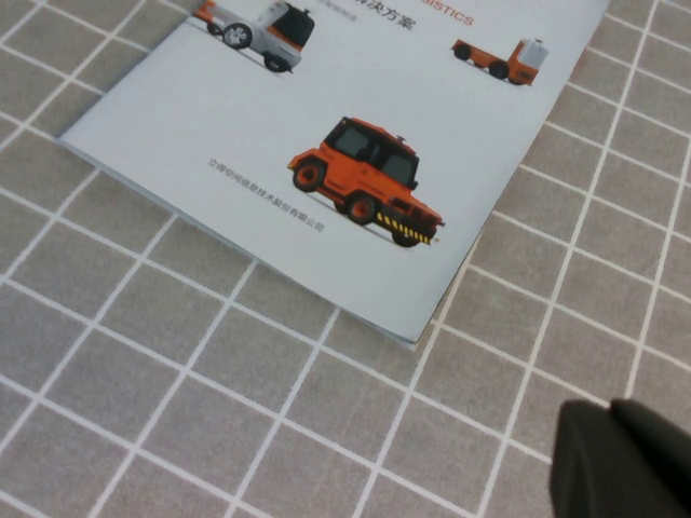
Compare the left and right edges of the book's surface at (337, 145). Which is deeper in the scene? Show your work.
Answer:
Normal (right, down, forward): [0.14, -0.48, -0.86]
Result: Right
